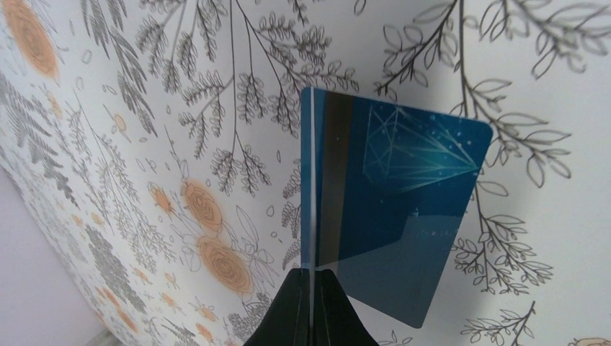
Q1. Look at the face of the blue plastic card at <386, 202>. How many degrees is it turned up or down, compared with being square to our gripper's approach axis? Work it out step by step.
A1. Normal (right, down, forward): (-0.50, 0.46, -0.73)
Fingers: (0.02, -0.42, 0.91)
Result: 6 degrees down

